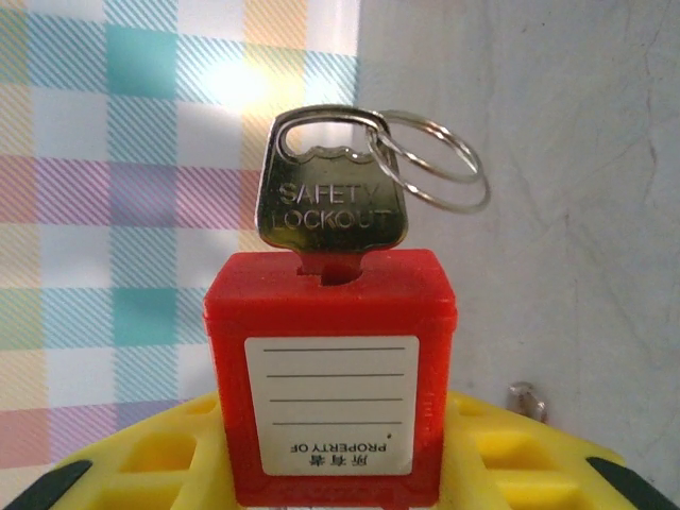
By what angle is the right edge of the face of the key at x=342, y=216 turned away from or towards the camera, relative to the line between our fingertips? 14° towards
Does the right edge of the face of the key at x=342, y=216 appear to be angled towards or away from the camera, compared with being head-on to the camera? towards
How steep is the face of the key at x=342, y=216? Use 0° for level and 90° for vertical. 61°
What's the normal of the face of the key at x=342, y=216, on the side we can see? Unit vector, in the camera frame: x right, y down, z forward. (-0.24, -0.05, -0.97)
